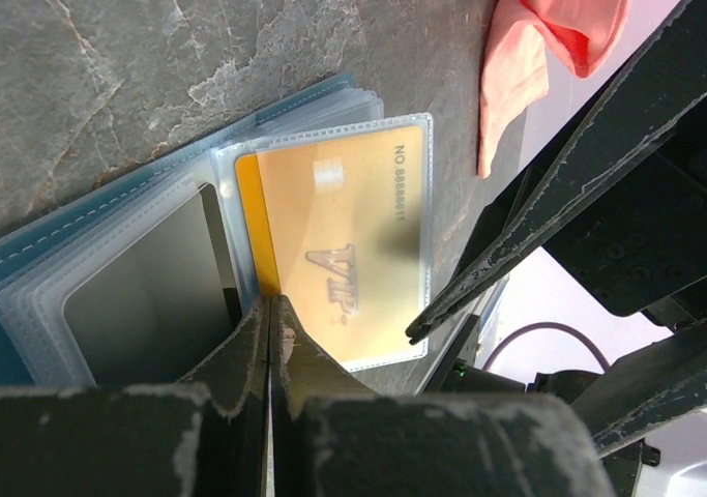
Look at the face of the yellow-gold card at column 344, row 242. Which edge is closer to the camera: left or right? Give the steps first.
Normal (right, down, forward): [0.22, 0.49, -0.84]
Result: left
